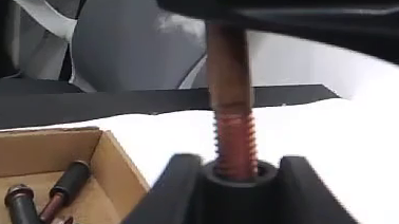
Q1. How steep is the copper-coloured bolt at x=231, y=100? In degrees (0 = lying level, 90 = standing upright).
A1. 60°

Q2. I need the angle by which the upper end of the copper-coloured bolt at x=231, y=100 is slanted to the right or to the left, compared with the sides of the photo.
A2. 5° to the left

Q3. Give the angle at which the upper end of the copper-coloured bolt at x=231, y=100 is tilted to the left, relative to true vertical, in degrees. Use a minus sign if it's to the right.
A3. 26

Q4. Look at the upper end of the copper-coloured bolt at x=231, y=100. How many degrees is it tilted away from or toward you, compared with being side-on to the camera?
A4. 8° toward me

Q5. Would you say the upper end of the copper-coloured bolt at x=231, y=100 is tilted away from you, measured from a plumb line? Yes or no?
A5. Yes

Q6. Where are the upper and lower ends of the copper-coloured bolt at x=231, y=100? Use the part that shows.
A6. x=224, y=22 and x=238, y=180

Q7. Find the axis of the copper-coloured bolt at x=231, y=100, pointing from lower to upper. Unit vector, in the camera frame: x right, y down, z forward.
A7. (-0.10, -0.98, -0.15)

